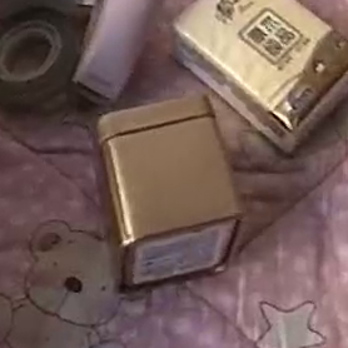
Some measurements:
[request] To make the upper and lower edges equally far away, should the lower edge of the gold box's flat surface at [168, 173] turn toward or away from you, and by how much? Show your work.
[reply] Normal (right, down, forward): (0.06, -0.48, -0.88)
Result: Turn it 29° away from me.
